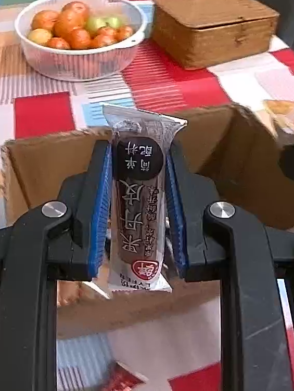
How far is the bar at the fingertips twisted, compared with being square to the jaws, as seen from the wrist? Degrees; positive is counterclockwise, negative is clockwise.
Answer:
-4
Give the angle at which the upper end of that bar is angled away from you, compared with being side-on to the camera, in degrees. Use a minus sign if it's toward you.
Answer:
-13
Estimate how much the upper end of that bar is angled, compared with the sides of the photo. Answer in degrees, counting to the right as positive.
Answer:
4
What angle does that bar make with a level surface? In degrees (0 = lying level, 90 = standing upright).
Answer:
44°.
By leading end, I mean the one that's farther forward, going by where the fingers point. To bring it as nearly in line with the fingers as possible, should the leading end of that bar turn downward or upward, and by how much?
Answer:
Turn it 63° down.
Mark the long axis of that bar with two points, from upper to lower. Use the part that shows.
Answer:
column 145, row 107 and column 132, row 291
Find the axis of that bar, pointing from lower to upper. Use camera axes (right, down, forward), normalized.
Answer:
(0.07, -0.98, -0.19)
